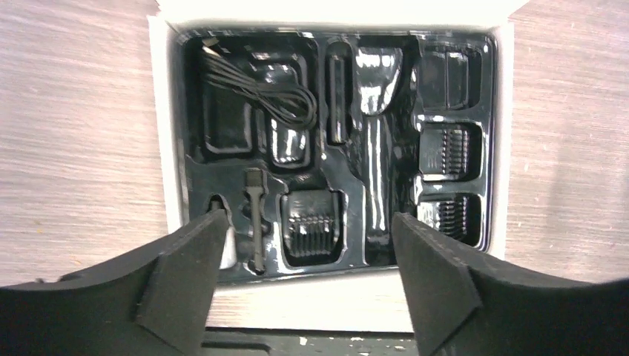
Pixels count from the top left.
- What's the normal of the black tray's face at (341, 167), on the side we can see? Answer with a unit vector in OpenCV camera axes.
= [0.16, 0.12, -0.98]
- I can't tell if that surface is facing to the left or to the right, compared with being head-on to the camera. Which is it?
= To the right
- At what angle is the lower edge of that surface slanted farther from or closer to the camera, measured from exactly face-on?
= 5° farther from the camera
